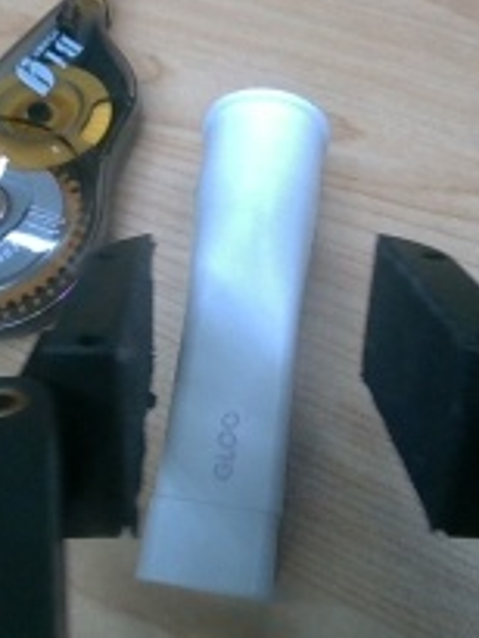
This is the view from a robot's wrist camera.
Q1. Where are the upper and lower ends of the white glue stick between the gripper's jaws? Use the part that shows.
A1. (271,90) and (211,592)

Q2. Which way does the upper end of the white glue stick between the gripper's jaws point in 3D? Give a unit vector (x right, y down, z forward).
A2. [0.12, -0.96, 0.25]

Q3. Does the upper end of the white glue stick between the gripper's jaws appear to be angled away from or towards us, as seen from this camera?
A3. Away.

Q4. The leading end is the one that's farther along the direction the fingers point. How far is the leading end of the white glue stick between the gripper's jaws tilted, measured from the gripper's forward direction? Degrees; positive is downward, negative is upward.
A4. -54

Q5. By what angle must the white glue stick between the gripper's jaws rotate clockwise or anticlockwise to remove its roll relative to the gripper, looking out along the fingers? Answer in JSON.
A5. {"turn": "anticlockwise", "degrees": 9}

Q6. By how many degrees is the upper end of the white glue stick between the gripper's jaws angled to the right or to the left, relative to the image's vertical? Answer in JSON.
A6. {"direction": "right", "degrees": 7}

